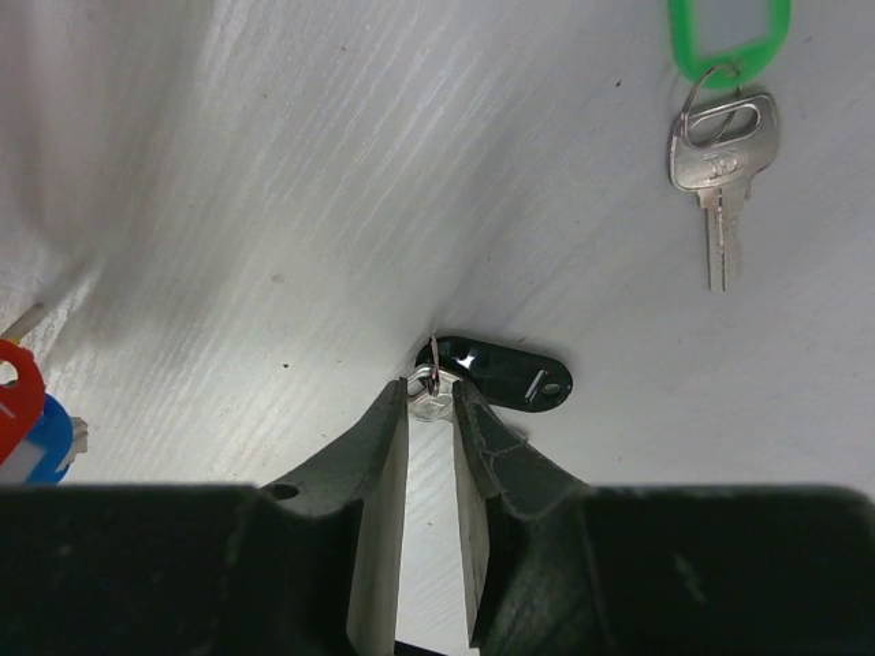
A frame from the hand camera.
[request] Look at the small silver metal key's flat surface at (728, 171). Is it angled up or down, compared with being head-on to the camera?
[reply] down
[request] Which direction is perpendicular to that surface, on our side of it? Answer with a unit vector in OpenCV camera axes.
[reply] (0.06, 0.58, -0.81)
